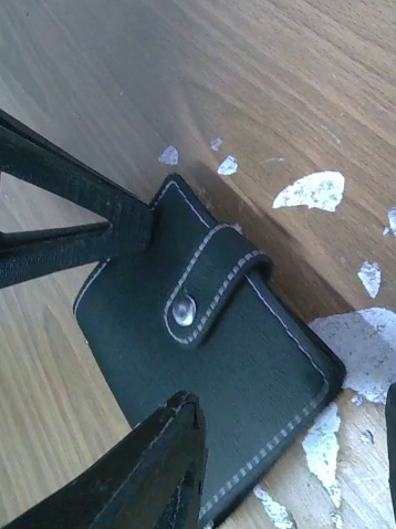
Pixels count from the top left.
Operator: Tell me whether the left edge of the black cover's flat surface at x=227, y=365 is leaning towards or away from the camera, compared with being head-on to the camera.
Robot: Away.
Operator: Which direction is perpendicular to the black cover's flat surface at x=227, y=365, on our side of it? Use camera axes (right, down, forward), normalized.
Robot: x=-0.68, y=-0.21, z=-0.70
